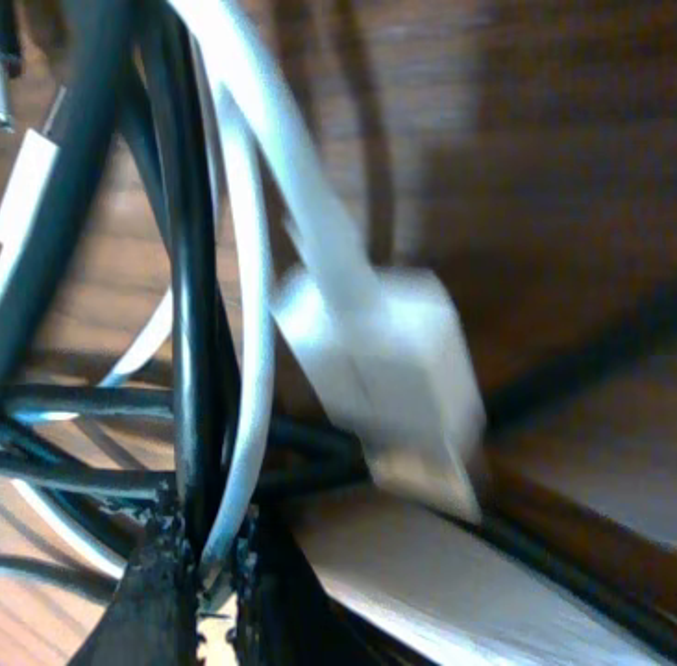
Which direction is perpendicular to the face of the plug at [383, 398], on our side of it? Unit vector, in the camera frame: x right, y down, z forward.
[-0.49, 0.50, -0.71]
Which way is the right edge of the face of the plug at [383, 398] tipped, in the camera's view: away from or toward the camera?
toward the camera
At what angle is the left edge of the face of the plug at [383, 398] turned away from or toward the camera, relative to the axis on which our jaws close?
39 deg away from the camera
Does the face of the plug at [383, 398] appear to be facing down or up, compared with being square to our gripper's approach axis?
down
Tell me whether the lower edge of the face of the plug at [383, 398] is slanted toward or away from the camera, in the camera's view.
away from the camera
